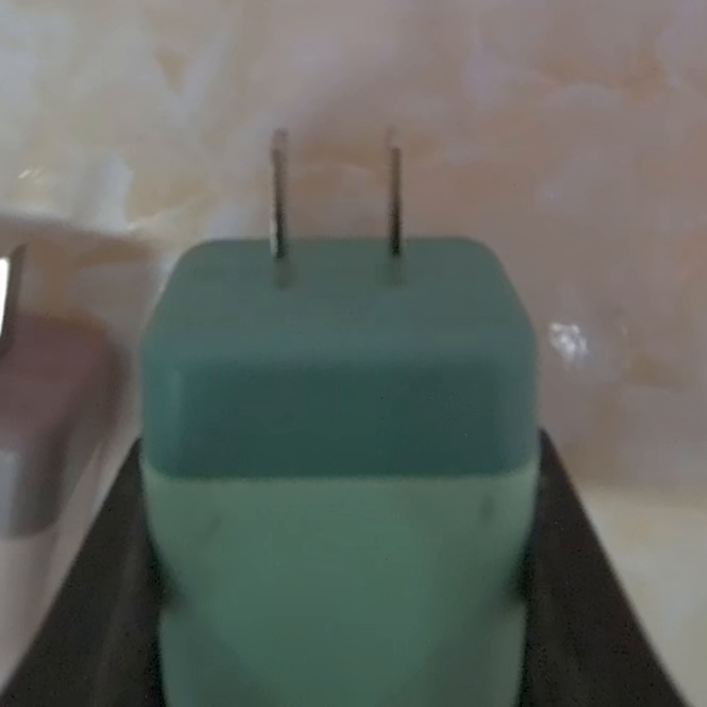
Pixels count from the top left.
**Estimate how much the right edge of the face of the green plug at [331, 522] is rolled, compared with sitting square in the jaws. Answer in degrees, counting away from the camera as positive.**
0

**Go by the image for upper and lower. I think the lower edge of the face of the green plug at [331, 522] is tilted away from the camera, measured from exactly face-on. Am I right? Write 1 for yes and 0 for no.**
1

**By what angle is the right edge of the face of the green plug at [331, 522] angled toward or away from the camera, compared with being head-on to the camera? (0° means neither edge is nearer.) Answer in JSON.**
{"direction": "none", "degrees": 0}

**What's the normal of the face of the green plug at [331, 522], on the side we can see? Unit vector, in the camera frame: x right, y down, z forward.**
(0.03, 0.46, -0.89)

